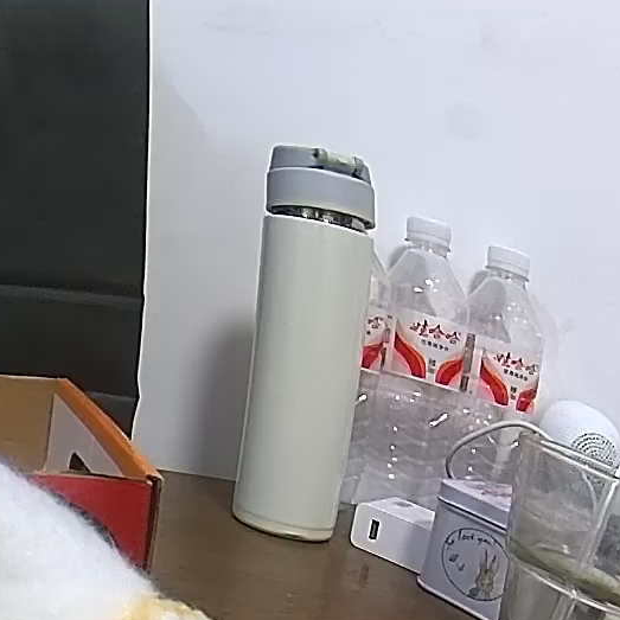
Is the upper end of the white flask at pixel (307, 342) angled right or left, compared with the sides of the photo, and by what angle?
5° right
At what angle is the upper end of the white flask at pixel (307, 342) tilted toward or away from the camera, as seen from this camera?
0°
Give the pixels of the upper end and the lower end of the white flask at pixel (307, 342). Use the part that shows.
(318, 147) and (282, 538)
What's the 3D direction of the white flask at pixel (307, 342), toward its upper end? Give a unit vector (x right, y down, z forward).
(0.14, -0.99, 0.04)
